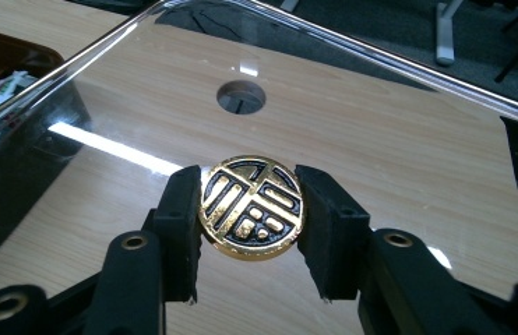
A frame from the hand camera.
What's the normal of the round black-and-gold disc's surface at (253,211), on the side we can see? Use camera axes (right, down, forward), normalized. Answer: (0.03, -0.59, -0.81)
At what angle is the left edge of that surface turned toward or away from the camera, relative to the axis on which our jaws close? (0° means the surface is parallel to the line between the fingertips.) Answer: Away by 4°.
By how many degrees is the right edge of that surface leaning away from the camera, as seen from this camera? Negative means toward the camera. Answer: 1
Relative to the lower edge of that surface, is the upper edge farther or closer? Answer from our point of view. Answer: Farther.
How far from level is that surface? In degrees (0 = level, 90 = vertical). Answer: 6°.
